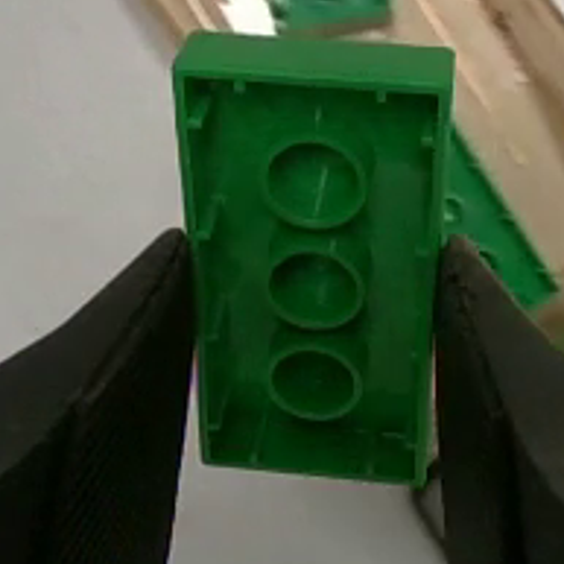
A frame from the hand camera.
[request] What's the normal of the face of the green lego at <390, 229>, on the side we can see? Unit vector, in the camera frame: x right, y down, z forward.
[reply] (-0.14, 0.59, -0.79)
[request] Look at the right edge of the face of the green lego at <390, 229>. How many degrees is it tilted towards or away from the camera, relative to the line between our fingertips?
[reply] 4° towards.
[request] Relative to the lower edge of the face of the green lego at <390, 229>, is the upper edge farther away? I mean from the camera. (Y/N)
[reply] N
